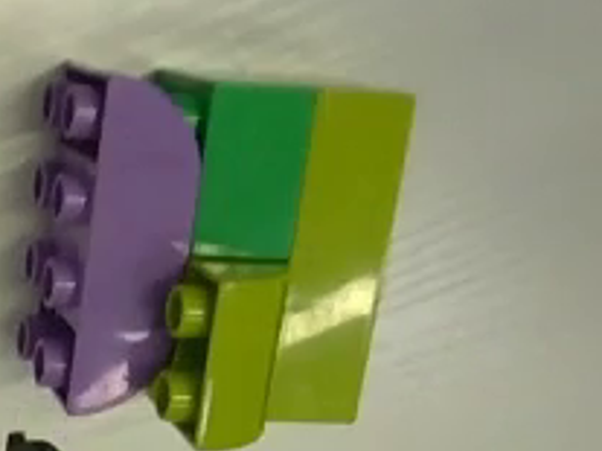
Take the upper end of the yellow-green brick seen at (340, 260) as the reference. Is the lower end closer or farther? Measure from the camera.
farther
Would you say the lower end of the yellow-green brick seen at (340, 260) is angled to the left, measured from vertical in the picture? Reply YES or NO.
YES
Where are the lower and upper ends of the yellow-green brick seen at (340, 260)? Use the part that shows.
(312, 425) and (367, 90)
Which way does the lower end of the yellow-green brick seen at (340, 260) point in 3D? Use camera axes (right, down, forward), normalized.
[-0.13, 0.98, 0.14]
